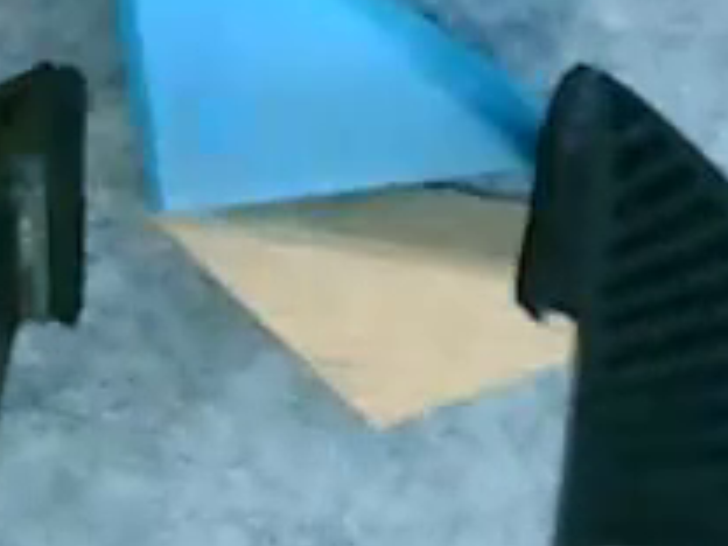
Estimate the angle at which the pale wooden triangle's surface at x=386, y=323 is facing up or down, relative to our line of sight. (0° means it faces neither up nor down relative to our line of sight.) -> down by 51°
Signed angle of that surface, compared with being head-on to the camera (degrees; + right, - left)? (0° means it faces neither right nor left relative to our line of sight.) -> -1
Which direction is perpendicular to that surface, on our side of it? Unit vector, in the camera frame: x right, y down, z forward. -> (-0.01, 0.76, -0.66)
